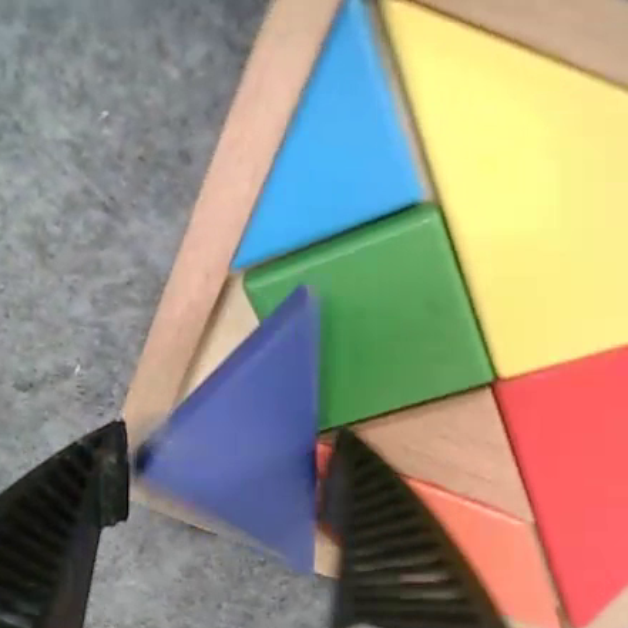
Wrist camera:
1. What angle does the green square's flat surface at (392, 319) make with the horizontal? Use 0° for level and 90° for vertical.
3°
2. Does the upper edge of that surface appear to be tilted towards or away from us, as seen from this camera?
towards
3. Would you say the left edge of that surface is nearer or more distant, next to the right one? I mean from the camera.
nearer
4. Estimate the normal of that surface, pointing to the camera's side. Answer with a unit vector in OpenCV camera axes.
(0.07, 0.42, -0.90)
